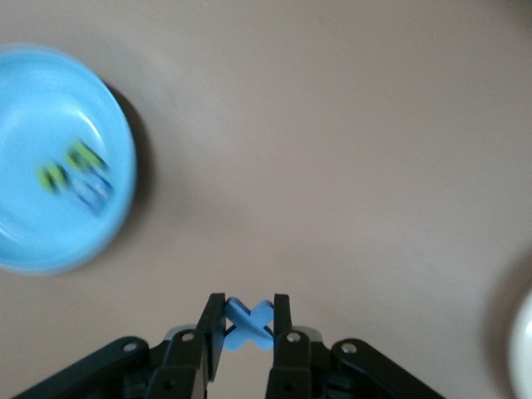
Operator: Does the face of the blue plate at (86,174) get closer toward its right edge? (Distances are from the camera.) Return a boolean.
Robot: True
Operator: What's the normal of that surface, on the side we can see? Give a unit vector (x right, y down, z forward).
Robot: [-0.11, 0.01, -0.99]
